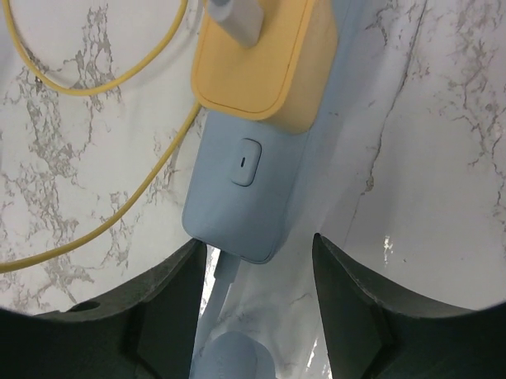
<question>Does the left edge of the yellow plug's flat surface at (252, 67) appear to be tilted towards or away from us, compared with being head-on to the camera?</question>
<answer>away</answer>
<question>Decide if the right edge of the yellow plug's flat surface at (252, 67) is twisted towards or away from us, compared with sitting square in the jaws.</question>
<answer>towards</answer>
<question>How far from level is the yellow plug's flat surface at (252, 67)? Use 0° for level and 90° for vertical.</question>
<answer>4 deg</answer>
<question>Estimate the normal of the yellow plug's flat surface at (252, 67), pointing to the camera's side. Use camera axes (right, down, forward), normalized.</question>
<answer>[-0.30, 0.07, -0.95]</answer>
